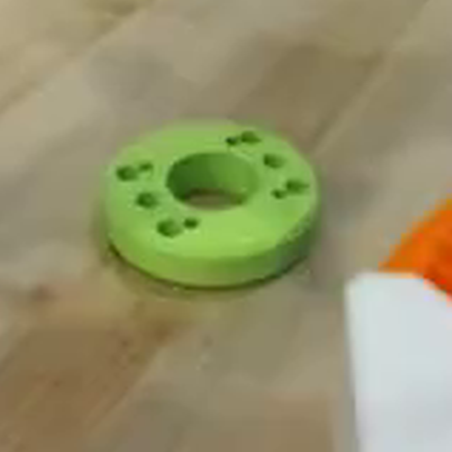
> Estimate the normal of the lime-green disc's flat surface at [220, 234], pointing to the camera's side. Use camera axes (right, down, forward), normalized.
[0.04, -0.75, -0.66]
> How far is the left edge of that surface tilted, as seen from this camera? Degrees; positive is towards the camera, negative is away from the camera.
3
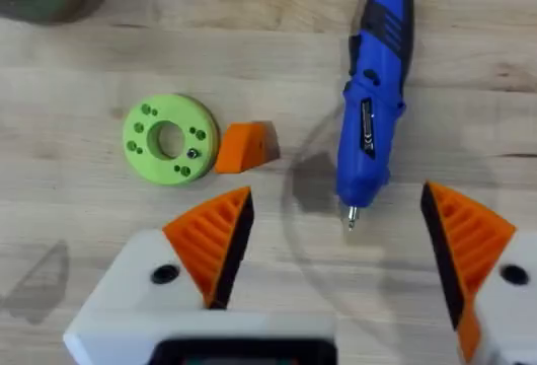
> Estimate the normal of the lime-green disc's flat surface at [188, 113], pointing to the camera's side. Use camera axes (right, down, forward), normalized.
[-0.22, 0.14, -0.97]
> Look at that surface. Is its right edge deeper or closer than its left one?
closer
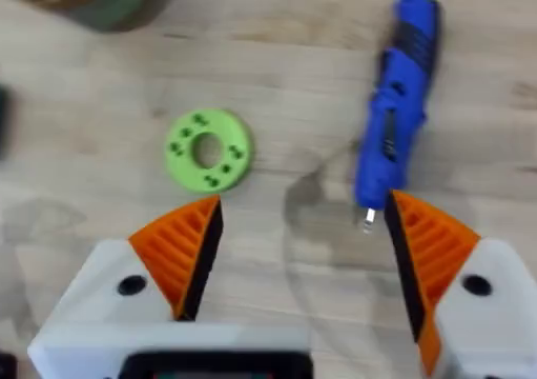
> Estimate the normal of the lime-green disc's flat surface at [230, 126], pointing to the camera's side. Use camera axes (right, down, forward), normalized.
[-0.20, 0.05, -0.98]
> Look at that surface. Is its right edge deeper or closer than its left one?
closer
